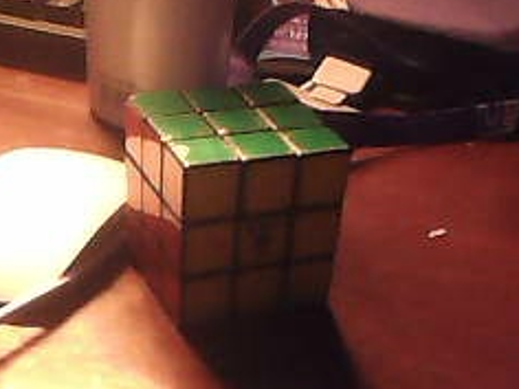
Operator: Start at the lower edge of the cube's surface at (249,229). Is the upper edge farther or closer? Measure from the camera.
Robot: closer
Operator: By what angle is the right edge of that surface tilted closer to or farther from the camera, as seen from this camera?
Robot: 26 degrees farther from the camera
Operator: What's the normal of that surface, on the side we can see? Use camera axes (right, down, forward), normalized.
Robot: (0.41, 0.41, -0.82)
